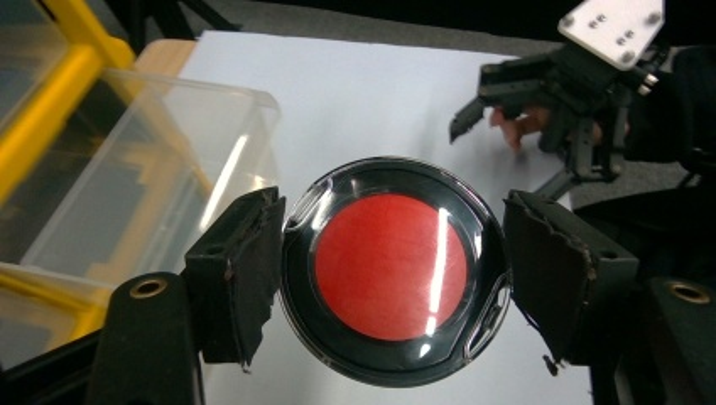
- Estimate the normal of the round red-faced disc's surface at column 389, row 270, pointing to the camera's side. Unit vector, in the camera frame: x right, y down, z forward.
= x=0.04, y=-0.45, z=-0.89
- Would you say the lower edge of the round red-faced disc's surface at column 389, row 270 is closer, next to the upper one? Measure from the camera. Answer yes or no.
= Yes.
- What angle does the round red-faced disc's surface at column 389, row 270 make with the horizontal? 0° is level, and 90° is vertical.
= 6 degrees.
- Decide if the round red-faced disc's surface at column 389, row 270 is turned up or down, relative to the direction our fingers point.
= Up.
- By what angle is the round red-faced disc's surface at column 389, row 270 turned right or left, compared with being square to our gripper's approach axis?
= Right by 3 degrees.
